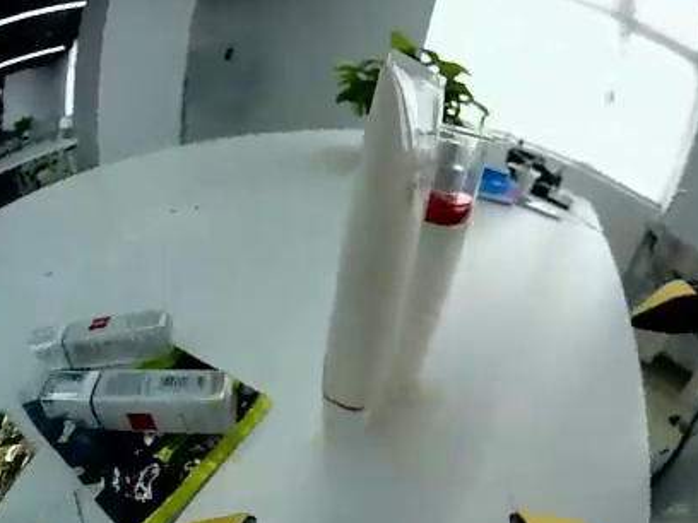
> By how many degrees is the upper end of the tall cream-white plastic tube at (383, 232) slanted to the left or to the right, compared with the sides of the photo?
Right by 11 degrees.
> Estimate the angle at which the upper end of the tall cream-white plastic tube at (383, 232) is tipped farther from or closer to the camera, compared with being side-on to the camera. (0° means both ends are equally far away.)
Closer by 28 degrees.
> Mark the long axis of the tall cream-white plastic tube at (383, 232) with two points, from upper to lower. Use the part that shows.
(418, 56) and (351, 412)
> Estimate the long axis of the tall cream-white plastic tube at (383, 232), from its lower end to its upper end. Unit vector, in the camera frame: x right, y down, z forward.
(0.12, -0.89, -0.44)
